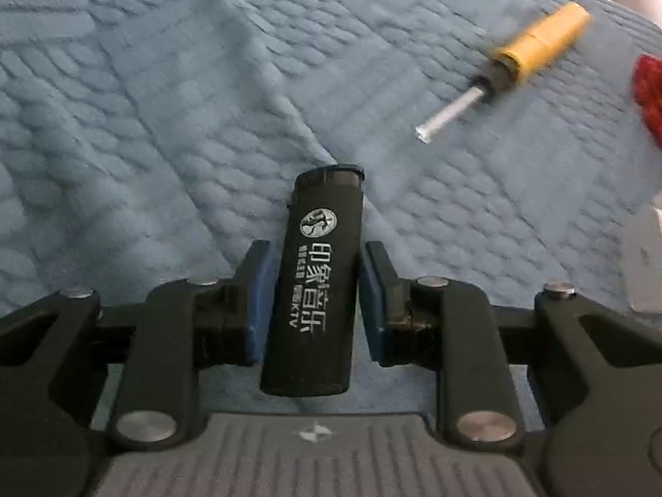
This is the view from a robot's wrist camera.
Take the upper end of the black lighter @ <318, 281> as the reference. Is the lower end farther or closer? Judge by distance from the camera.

closer

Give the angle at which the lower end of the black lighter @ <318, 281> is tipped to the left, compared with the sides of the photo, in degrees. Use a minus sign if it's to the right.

6

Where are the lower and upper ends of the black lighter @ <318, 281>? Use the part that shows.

<304, 399> and <331, 162>

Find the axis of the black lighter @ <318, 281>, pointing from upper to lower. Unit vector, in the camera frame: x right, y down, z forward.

x=-0.08, y=0.81, z=-0.58

